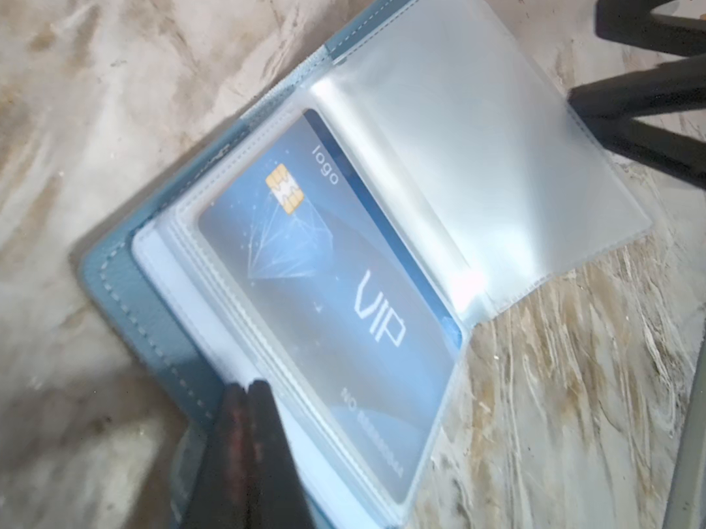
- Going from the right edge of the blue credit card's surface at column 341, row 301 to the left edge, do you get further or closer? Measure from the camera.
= Closer
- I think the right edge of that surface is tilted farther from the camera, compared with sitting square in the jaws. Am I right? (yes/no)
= Yes
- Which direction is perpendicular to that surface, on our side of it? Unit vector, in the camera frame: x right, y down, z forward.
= x=0.73, y=-0.14, z=-0.67
